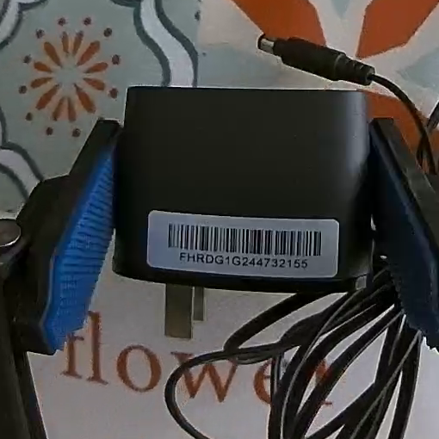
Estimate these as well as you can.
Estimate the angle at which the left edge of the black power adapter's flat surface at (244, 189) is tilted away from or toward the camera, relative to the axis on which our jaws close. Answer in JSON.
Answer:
{"direction": "away", "degrees": 5}
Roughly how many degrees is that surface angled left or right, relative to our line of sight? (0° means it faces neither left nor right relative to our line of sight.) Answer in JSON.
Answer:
{"direction": "left", "degrees": 4}
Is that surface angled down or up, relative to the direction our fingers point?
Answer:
up
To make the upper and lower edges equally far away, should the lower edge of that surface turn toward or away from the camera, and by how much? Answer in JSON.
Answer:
{"turn": "toward", "degrees": 1}
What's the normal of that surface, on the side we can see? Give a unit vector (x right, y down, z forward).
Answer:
[-0.12, 0.07, -0.99]
